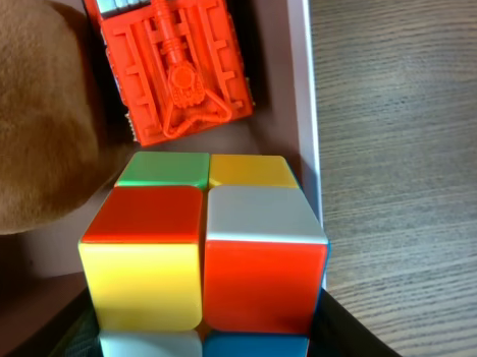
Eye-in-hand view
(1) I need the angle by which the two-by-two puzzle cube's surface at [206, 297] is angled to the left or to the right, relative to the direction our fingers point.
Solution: 1° left.
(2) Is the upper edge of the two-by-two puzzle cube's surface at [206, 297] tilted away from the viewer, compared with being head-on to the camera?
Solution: No.
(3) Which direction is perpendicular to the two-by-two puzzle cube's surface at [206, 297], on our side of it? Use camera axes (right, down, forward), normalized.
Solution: [0.07, 0.43, -0.90]
